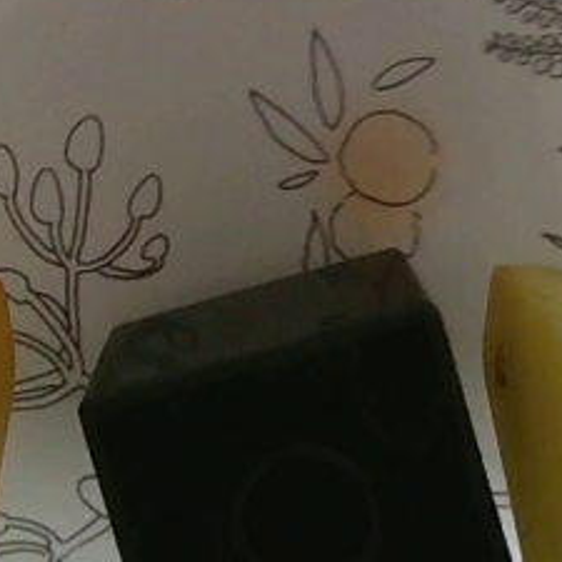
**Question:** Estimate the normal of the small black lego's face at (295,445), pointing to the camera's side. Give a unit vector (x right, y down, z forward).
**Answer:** (0.03, 0.31, -0.95)

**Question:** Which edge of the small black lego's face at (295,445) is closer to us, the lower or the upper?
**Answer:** the upper edge

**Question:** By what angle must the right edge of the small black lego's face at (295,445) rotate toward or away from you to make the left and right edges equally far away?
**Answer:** turn it toward me by 2°

